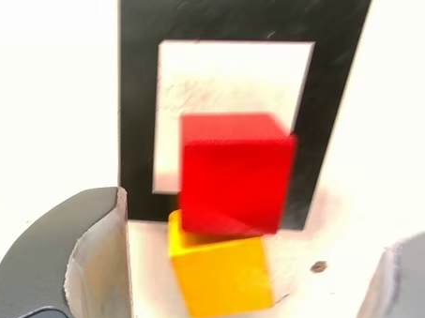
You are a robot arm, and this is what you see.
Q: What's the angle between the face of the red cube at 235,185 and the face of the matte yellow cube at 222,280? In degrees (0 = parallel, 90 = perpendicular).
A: 1°
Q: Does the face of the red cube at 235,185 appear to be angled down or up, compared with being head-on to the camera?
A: Down
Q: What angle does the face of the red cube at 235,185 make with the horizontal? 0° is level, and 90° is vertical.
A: 1°
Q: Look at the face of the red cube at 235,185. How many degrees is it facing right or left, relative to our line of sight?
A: Right by 9°
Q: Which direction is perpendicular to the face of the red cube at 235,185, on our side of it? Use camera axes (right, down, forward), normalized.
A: x=0.09, y=0.34, z=-0.94
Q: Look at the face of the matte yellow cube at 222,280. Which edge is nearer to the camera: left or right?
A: Left
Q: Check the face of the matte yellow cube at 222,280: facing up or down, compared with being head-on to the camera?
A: Down
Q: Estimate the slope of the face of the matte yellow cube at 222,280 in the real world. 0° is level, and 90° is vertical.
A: 1°
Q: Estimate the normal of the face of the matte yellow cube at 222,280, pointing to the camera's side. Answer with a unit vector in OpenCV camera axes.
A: x=0.11, y=0.35, z=-0.93
